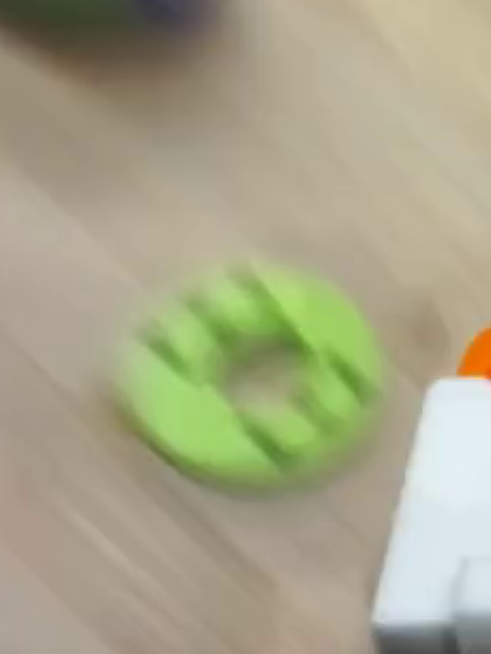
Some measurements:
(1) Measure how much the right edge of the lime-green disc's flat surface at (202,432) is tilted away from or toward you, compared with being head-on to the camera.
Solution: 0 deg.
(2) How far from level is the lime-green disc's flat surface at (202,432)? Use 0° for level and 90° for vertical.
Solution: 0 deg.
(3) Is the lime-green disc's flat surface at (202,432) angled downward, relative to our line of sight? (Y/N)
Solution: N
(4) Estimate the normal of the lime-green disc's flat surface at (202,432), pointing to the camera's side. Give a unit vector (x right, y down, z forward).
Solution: (0.04, -0.40, -0.91)
